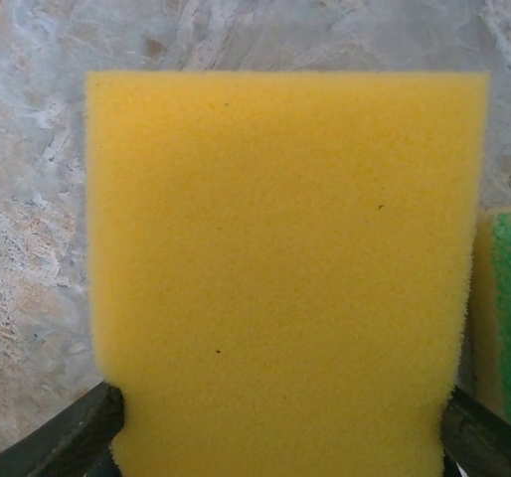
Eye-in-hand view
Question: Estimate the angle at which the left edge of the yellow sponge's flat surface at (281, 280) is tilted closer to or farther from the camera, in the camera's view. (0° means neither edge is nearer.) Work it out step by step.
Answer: Normal (right, down, forward): (-0.10, 0.18, -0.98)
Result: farther by 2 degrees

